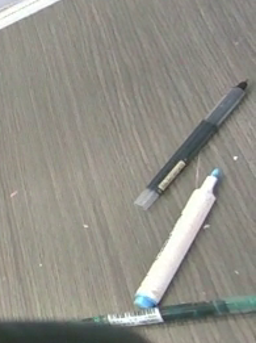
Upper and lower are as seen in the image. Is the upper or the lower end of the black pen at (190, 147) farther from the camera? Upper.
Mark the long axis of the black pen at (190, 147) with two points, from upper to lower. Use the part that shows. (247, 81) and (139, 207)
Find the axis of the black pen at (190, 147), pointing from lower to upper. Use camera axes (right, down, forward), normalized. (0.53, -0.78, 0.33)
